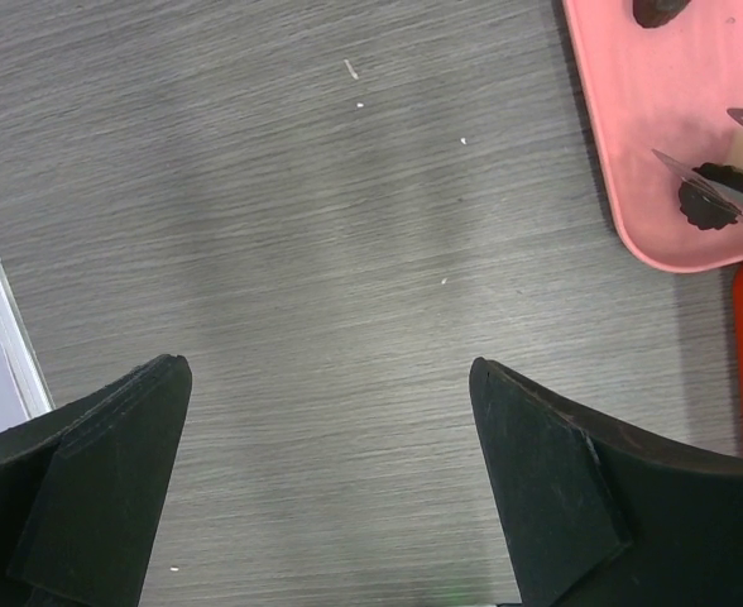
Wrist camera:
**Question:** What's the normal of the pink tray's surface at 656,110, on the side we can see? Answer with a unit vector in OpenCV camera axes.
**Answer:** [-0.11, 0.24, -0.97]

